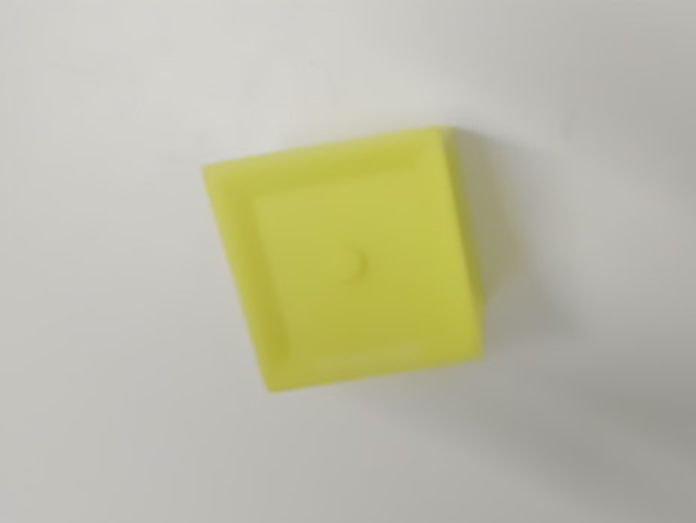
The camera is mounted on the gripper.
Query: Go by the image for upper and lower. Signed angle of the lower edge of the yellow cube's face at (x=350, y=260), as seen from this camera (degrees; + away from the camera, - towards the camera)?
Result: 9
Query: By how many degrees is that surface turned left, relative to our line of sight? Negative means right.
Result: 12
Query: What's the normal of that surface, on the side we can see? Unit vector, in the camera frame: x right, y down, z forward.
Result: x=-0.21, y=0.15, z=-0.97
